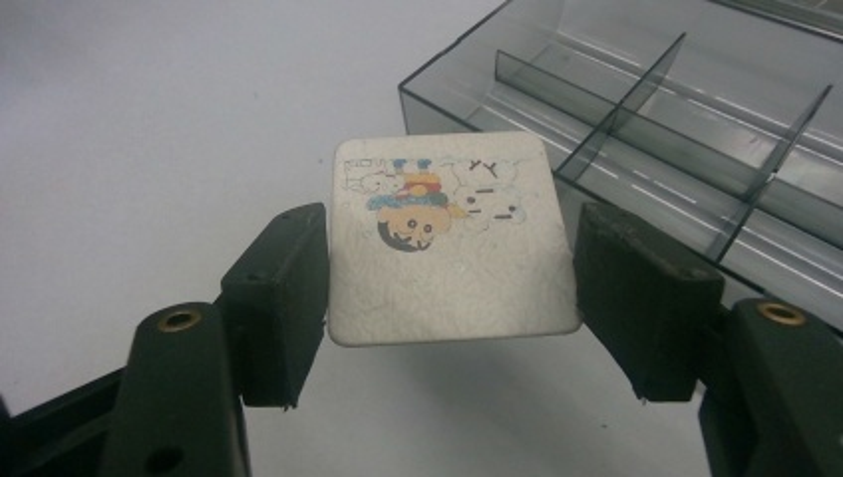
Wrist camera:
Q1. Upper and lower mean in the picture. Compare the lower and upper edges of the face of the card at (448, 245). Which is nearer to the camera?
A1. the lower edge

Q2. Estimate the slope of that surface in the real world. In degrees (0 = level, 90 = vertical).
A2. 10°

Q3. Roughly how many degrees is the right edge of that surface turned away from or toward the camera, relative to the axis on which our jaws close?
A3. toward the camera by 1°

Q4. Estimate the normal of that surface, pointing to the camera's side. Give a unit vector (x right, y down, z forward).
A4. x=-0.01, y=-0.38, z=-0.93

